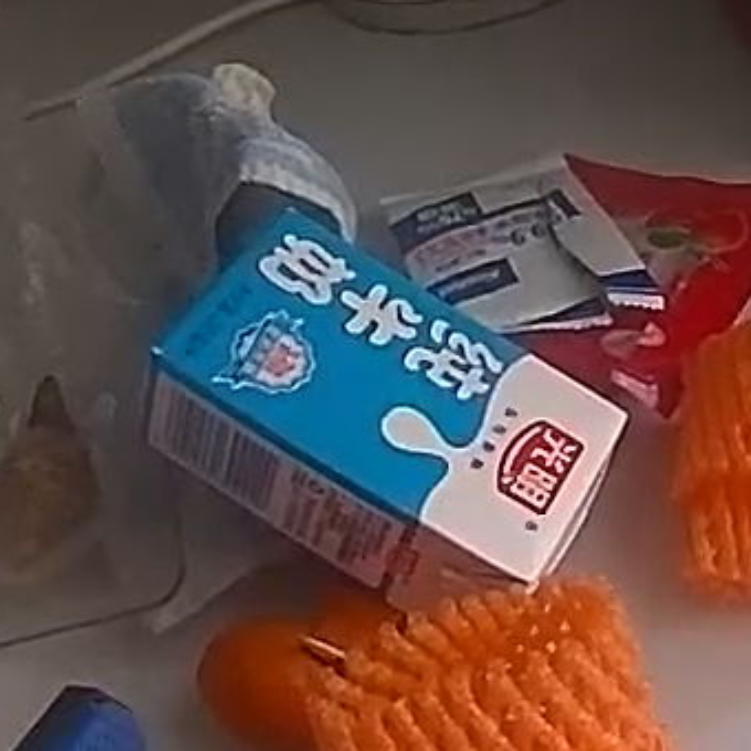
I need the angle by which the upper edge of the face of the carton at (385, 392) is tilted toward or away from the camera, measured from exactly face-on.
away by 37°
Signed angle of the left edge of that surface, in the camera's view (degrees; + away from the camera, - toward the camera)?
-16
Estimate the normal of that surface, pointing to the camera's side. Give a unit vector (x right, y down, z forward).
x=0.22, y=-0.59, z=-0.78
